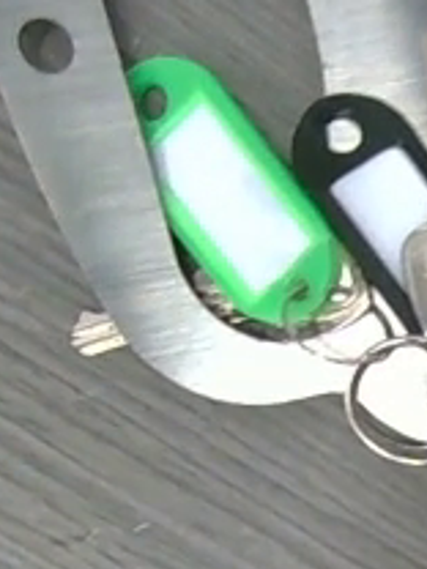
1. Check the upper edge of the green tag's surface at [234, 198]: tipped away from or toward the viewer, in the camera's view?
Away.
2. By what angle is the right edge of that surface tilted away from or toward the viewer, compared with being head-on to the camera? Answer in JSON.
{"direction": "toward", "degrees": 27}
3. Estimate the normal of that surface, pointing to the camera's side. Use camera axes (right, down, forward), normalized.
(-0.47, -0.16, -0.87)
